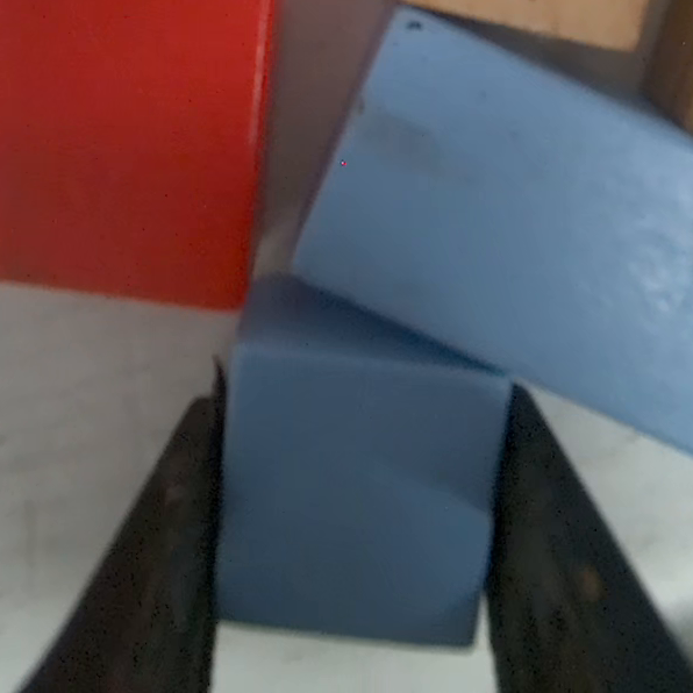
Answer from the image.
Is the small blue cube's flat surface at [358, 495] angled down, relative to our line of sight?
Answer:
Yes
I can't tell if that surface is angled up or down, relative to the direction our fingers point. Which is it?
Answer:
Up
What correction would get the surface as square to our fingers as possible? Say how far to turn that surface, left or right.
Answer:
0°
